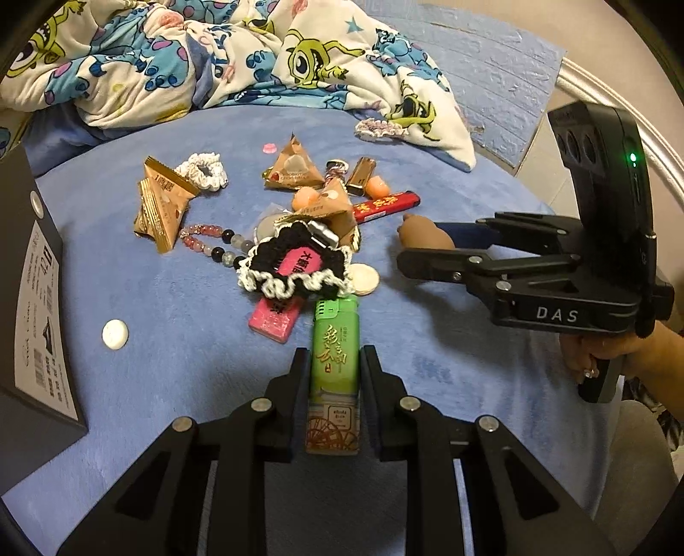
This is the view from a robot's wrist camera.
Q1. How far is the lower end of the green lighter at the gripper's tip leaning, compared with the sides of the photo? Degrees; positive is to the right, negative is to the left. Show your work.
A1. Ends: lower column 331, row 455; upper column 338, row 294
Result: -2

